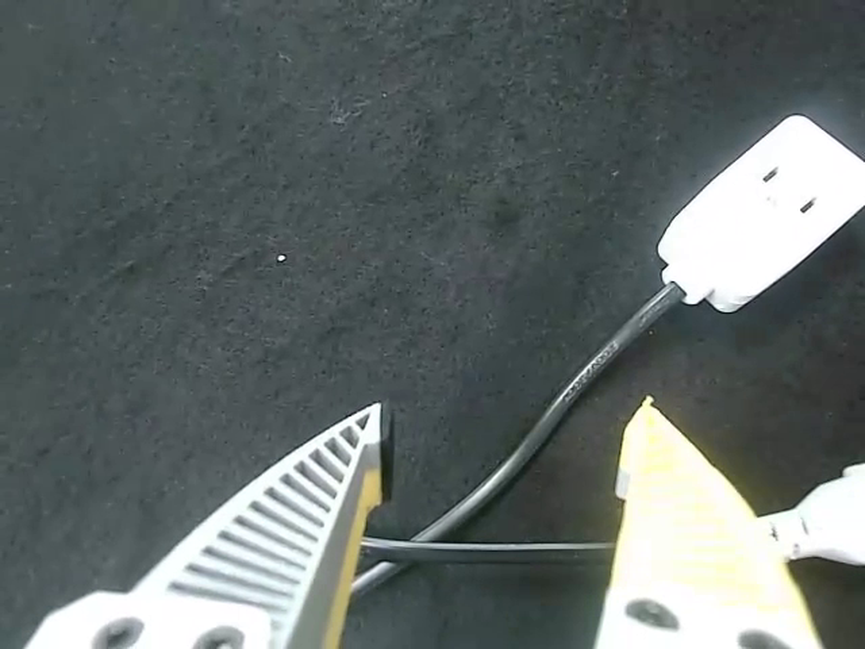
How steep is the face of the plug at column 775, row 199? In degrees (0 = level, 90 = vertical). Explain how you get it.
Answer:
Normal (right, down, forward): x=-0.10, y=-0.24, z=-0.97
Up: x=-0.07, y=-0.26, z=-0.96
Result: 2 degrees
